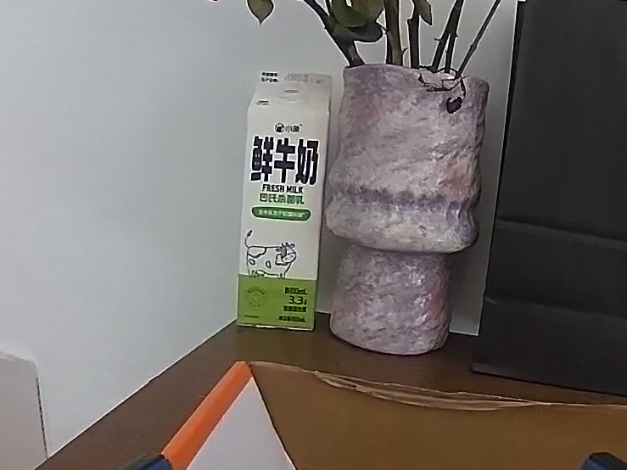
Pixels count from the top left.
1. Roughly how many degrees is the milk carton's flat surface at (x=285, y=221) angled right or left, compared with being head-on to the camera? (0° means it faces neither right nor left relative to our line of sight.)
6 degrees left
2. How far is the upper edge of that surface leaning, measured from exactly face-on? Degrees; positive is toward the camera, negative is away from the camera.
8
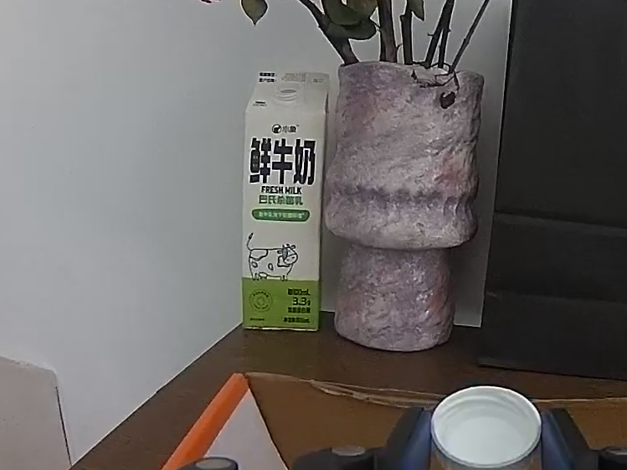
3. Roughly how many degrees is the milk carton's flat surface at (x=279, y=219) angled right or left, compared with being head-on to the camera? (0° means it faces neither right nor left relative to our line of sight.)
8 degrees left
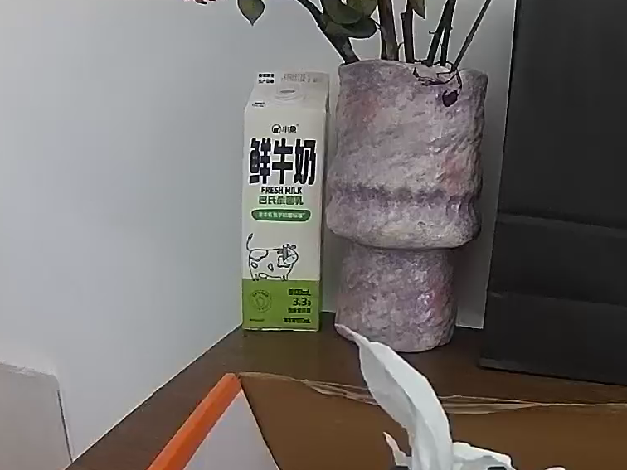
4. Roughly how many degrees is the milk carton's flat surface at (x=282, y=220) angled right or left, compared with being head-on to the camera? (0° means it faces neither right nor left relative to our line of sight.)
8 degrees left
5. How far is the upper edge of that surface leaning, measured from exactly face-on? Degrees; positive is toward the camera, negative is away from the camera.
9
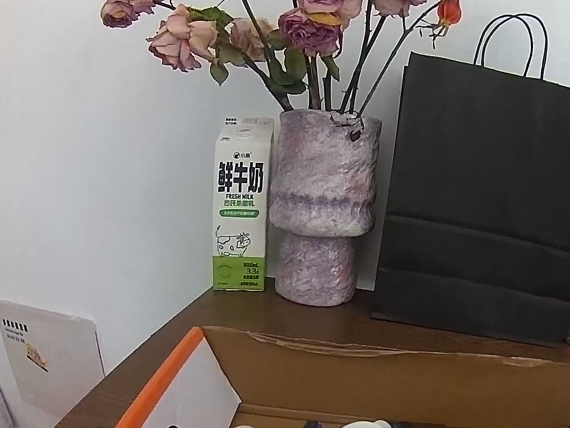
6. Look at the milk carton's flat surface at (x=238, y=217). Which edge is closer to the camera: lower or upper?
the upper edge
